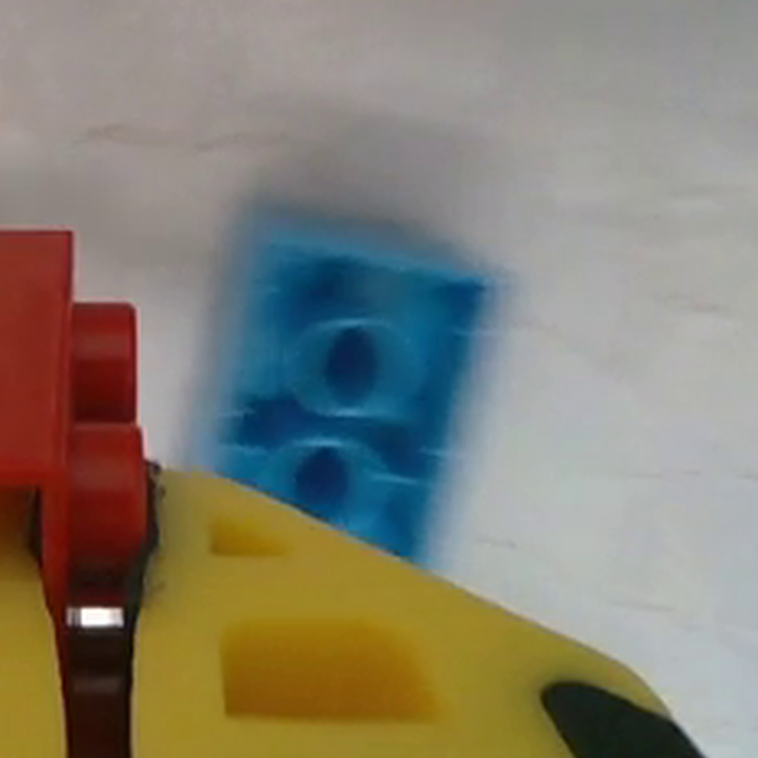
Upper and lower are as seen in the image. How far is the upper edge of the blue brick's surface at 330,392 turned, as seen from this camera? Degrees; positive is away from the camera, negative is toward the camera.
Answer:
-20
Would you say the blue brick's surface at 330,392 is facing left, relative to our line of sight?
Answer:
No.
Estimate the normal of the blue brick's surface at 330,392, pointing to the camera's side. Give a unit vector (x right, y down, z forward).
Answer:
x=0.20, y=0.33, z=-0.92
